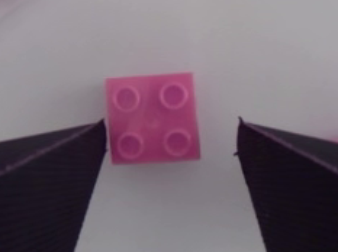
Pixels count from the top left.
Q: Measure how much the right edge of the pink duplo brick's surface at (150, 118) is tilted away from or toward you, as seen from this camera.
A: 3° toward
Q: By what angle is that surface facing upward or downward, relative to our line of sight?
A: 4° down
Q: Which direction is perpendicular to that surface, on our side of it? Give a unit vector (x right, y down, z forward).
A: [0.00, 0.09, -1.00]
